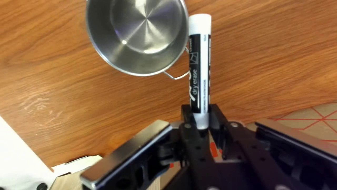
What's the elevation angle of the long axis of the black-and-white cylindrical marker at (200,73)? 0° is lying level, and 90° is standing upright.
14 degrees
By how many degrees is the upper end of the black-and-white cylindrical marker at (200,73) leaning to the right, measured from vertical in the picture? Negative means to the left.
1
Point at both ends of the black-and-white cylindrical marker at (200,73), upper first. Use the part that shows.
(201,13) and (198,129)
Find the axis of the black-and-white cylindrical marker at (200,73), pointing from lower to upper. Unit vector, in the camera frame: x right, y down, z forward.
x=-0.01, y=-0.98, z=-0.22
